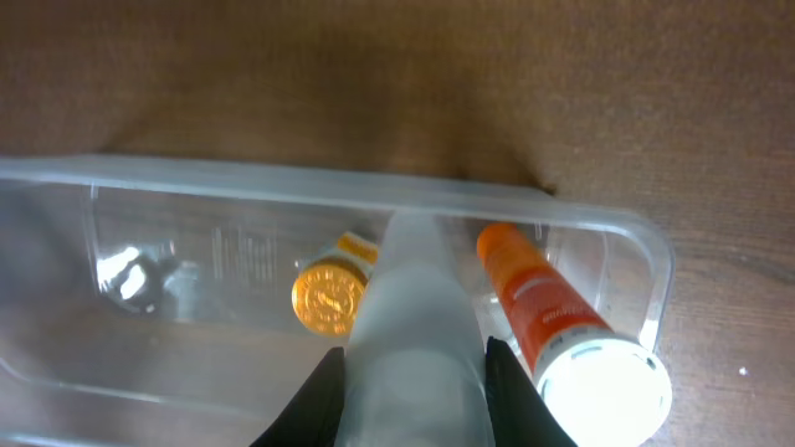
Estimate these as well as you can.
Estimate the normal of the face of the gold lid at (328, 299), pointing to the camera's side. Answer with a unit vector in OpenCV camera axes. (-0.12, 0.25, -0.96)
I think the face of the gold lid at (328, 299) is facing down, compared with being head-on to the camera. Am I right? yes
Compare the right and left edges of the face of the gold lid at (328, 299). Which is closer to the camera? the right edge
